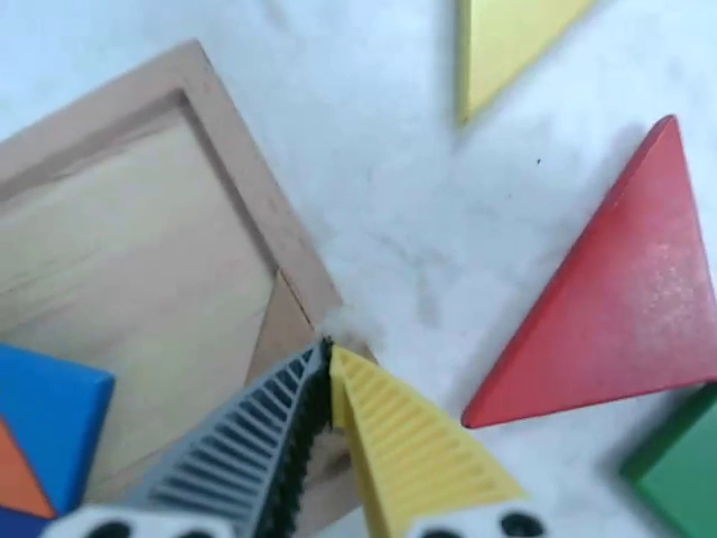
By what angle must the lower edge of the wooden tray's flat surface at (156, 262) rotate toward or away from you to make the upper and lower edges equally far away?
Turn it away from me by 4 degrees
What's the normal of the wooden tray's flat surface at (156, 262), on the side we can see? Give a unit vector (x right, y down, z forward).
(-0.01, -0.05, -1.00)
